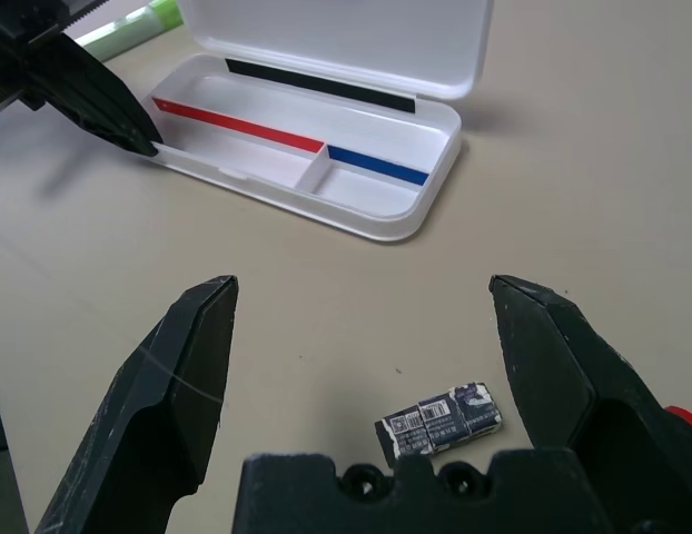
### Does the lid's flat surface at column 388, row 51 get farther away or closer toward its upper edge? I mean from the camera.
Closer.

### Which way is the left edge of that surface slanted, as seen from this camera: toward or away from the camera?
Away from the camera.

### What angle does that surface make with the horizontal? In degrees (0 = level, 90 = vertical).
77°.

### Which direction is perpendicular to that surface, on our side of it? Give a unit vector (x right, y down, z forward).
(-0.50, 0.63, -0.60)

